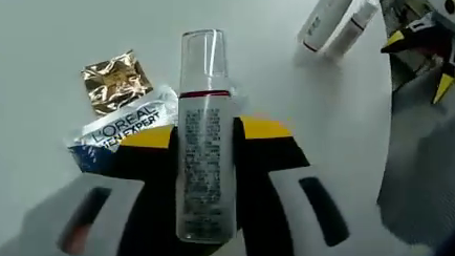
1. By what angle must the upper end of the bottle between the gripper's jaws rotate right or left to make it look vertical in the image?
0°
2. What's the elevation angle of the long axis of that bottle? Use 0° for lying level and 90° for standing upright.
19°
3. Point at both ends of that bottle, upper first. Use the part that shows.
(203, 30) and (204, 243)
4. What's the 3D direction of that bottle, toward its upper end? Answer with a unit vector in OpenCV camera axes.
[-0.04, -1.00, 0.03]
